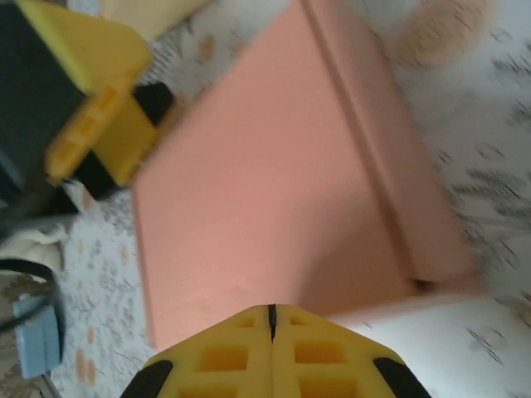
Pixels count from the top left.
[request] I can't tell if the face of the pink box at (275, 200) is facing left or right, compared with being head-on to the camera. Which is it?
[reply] Left.
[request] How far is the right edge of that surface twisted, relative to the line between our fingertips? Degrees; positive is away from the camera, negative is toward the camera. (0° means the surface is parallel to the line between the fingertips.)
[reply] -47
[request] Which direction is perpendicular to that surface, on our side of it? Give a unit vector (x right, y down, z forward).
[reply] (-0.74, -0.08, -0.67)
